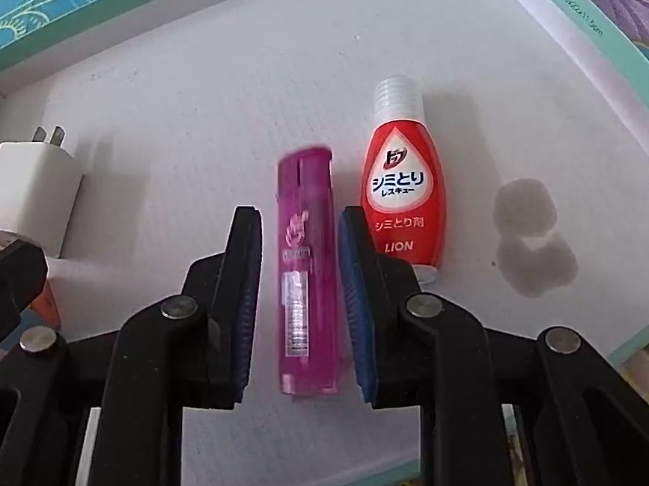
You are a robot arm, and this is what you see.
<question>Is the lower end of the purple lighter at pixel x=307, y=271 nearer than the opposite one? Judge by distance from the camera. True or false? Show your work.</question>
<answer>Ends: lower x=306, y=395; upper x=307, y=147
Axis, upper to lower (right, down, forward): (0.01, 0.97, -0.26)
Result: true</answer>
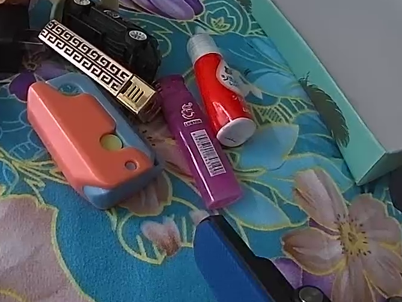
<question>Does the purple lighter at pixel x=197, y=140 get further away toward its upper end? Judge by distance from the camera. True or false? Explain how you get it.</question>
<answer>Ends: upper x=164, y=76; lower x=227, y=206
Axis, lower to upper (right, down, forward): (-0.40, -0.80, 0.45)
Result: true</answer>
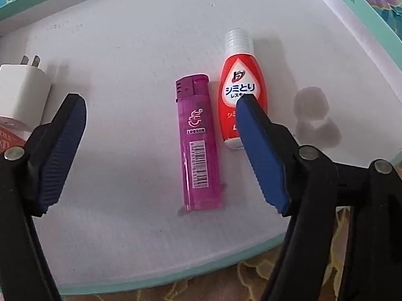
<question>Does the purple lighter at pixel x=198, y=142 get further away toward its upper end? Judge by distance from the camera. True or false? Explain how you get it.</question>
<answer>Ends: upper x=190, y=75; lower x=205, y=209
Axis, lower to upper (right, down, forward): (-0.11, -0.96, 0.24)
Result: true</answer>
